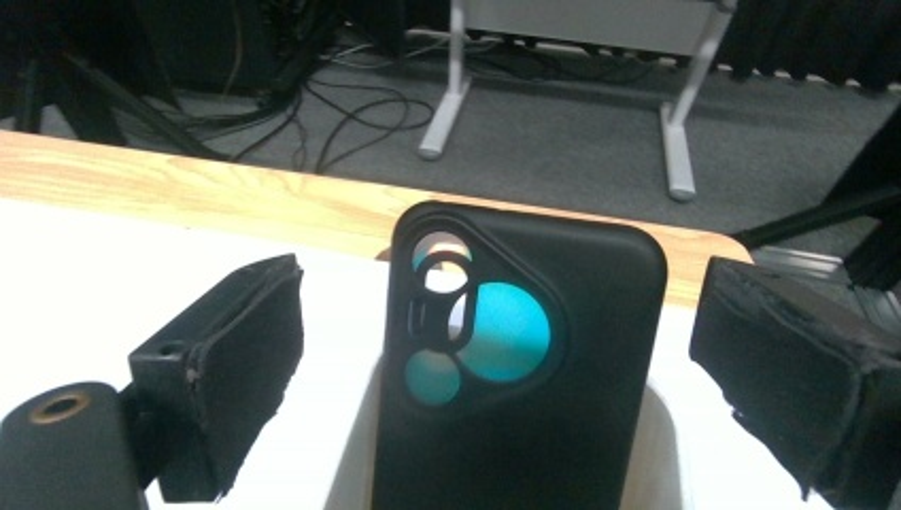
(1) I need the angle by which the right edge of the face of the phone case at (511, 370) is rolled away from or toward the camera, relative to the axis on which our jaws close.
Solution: 10 degrees toward
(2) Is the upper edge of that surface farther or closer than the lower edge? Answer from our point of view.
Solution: closer
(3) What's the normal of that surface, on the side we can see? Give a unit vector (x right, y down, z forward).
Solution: [-0.16, 0.15, -0.98]
